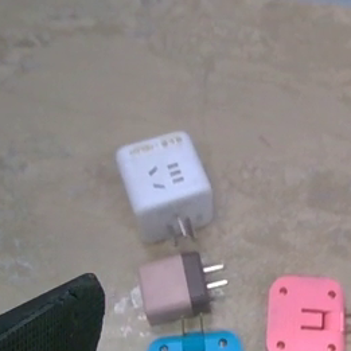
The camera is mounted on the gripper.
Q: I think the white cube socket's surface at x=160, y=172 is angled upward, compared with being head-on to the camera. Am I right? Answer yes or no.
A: yes
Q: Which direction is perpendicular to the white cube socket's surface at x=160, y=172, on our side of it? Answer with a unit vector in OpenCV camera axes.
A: [-0.06, -0.49, -0.87]
